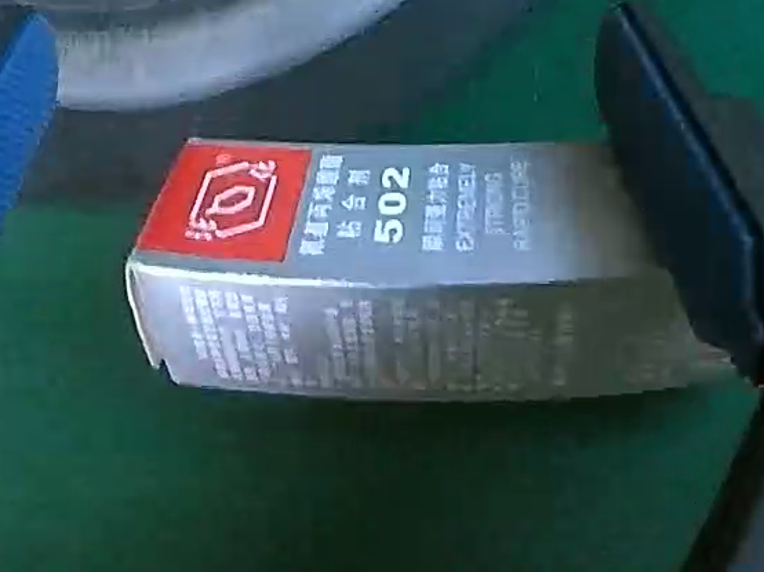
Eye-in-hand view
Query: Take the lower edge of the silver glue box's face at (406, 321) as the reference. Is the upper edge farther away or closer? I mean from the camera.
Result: Closer
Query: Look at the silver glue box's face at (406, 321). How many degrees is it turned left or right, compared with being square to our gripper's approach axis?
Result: Left by 9 degrees
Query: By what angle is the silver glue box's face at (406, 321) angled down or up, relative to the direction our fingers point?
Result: 0 degrees
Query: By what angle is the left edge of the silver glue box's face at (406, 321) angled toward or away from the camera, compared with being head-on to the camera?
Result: Away from the camera by 6 degrees
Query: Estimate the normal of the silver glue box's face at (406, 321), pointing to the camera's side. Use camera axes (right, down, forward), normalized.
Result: [-0.09, 0.73, -0.67]
